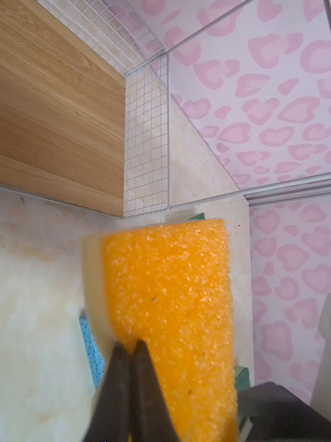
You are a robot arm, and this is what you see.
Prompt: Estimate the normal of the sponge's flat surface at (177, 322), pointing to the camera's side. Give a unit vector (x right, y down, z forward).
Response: (0.61, -0.02, -0.79)

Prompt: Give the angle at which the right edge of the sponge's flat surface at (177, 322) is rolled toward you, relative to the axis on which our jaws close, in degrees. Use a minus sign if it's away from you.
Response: -30

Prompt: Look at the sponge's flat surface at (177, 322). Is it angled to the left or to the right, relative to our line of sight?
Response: To the right.

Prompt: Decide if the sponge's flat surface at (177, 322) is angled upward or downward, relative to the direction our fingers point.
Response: Upward.

